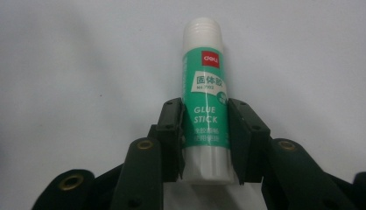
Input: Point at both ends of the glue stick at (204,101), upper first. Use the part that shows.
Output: (198,18) and (210,184)
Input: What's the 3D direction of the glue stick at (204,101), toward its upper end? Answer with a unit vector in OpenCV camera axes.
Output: x=-0.02, y=-0.89, z=0.45
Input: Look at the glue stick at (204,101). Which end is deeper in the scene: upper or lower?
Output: the upper end
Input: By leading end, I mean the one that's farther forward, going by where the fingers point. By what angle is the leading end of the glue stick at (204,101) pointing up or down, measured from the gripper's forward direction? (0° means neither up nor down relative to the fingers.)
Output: 46° up
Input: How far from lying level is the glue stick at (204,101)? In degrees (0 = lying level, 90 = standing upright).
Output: 0°
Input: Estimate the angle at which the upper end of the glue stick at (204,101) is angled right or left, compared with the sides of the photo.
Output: 4° left
